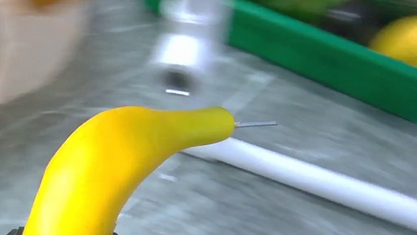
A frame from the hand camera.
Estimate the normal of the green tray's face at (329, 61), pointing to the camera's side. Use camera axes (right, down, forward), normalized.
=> [-0.53, 0.76, -0.36]
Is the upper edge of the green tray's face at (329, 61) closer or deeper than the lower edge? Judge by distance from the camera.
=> closer
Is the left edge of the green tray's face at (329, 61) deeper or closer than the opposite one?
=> deeper
